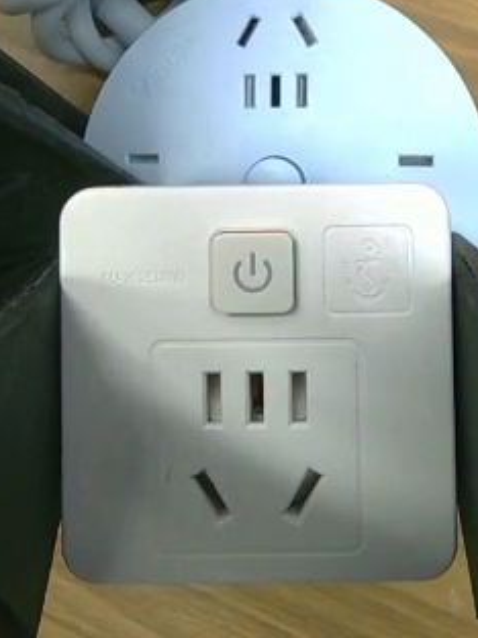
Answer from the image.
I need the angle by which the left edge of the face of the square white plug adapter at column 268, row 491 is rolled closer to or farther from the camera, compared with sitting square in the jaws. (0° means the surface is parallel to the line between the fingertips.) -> 0 degrees
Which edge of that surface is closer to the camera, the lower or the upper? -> The upper edge
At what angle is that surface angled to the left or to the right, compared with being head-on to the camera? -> 2 degrees to the left
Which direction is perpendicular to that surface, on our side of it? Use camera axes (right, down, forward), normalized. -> (-0.07, 0.10, -0.99)
